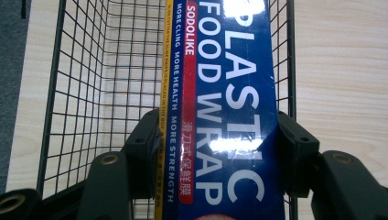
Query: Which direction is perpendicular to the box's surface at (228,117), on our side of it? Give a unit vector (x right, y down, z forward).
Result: [0.09, -0.25, -0.97]
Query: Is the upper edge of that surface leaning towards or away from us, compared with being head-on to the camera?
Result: Away
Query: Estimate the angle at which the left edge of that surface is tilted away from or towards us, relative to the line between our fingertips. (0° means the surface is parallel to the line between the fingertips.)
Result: 5° towards
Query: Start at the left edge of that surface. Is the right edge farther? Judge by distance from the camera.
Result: Yes
